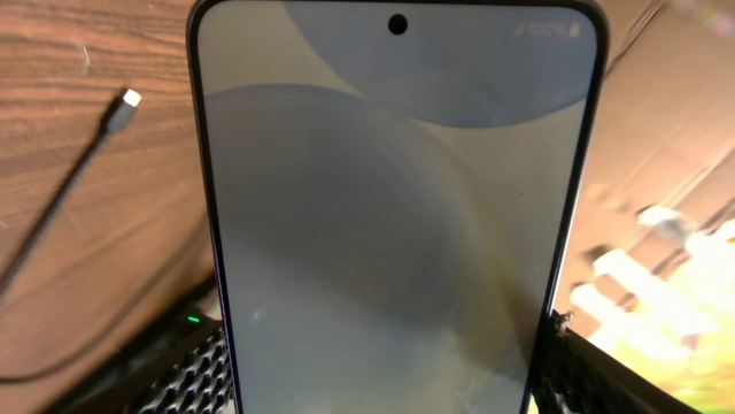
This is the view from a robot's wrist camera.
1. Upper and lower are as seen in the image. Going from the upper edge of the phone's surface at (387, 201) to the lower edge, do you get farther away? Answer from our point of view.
yes
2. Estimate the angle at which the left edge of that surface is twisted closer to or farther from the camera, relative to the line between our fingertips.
2° farther
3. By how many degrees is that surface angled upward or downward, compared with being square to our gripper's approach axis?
6° up
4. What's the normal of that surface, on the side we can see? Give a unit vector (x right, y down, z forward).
[-0.04, 0.34, -0.94]
